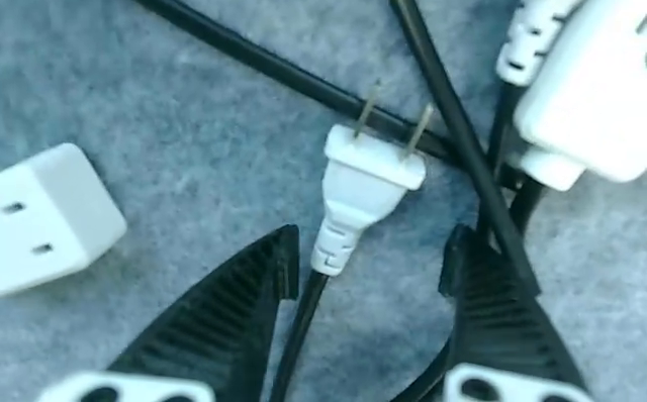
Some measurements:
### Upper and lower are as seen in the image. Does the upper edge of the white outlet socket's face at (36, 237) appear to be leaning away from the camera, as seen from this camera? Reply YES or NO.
NO

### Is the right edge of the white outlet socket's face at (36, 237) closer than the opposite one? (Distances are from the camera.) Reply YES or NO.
YES

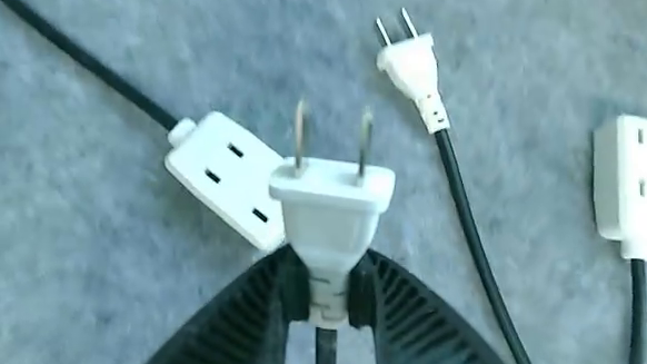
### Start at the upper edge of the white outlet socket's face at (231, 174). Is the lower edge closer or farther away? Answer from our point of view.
Closer.

